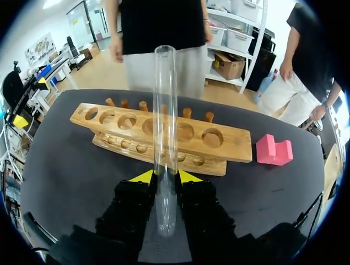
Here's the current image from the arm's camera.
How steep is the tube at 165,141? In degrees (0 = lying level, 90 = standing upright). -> 26°
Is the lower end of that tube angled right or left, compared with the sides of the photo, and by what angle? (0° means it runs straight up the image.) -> 0°
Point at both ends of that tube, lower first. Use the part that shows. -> 166,237 and 166,45
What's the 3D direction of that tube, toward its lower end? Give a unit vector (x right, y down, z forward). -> x=0.00, y=1.00, z=-0.06
